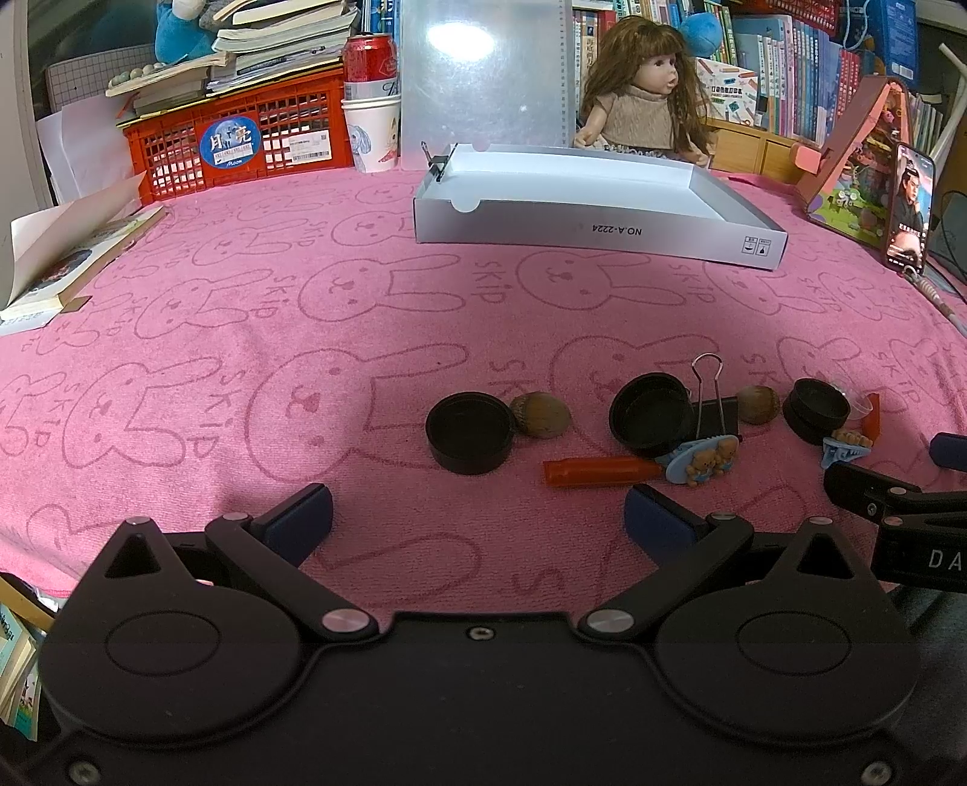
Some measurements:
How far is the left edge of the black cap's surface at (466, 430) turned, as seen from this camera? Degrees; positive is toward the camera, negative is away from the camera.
-2
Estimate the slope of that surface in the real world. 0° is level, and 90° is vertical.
4°
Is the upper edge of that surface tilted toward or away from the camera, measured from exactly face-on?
away
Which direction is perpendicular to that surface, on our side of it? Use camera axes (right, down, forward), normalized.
x=0.00, y=-0.68, z=-0.73
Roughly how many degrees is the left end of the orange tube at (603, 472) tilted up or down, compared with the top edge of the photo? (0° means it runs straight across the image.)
down by 2°
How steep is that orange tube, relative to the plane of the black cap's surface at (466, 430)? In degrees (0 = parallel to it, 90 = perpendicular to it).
2°
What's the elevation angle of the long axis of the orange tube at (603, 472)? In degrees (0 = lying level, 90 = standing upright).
1°
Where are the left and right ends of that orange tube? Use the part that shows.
(543, 473) and (663, 469)
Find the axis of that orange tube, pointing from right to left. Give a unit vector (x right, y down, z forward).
x=-1.00, y=-0.01, z=-0.02
